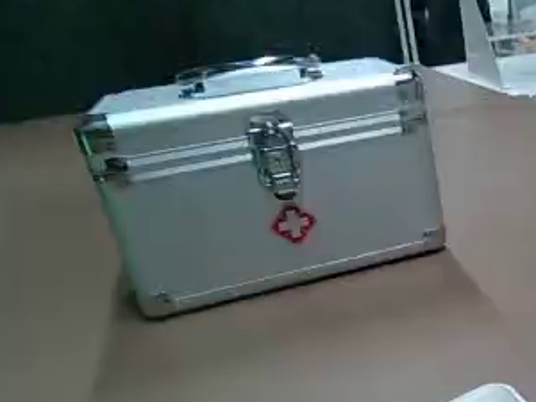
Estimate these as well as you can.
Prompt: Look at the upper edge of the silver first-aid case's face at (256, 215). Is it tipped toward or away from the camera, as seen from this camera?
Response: toward

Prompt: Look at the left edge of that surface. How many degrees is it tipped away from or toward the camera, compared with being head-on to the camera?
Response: toward by 4°

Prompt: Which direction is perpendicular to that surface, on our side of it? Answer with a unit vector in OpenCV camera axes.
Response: (0.08, 0.25, -0.96)

